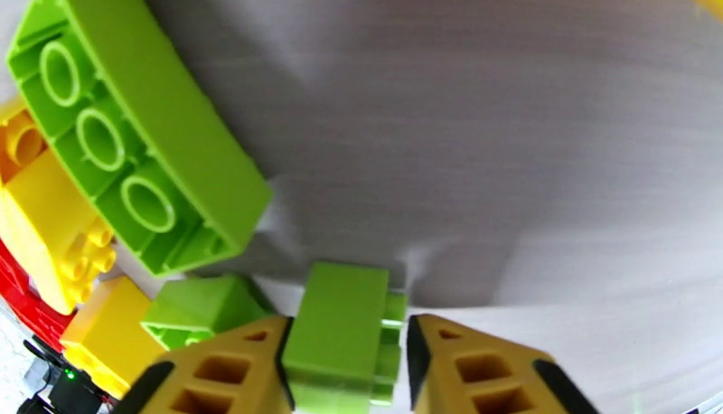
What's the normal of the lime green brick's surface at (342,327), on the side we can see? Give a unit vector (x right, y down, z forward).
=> (0.07, -0.79, -0.60)
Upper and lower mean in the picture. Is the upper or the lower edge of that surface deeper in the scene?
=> upper
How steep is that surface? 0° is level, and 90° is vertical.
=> 88°
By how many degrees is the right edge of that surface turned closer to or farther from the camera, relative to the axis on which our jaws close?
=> farther by 4°
